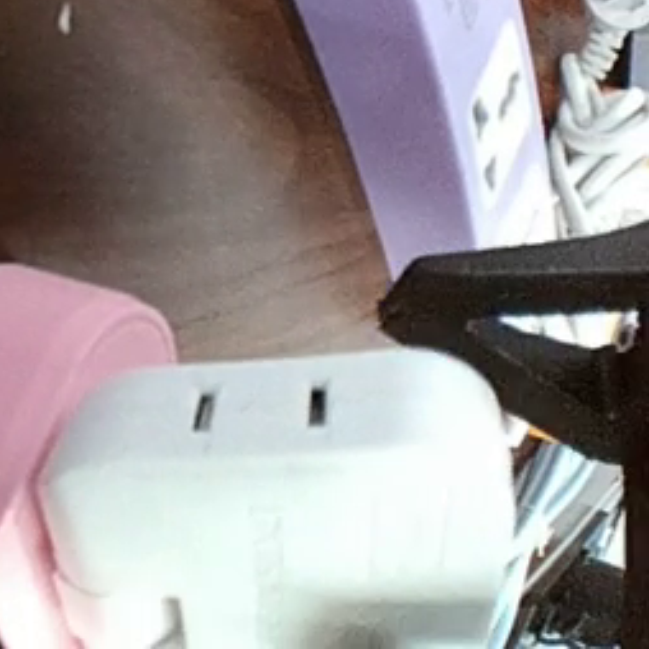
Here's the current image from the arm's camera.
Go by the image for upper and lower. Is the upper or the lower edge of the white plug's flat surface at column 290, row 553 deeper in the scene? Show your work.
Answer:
Normal (right, down, forward): (-0.04, 0.54, -0.84)
Result: the lower edge
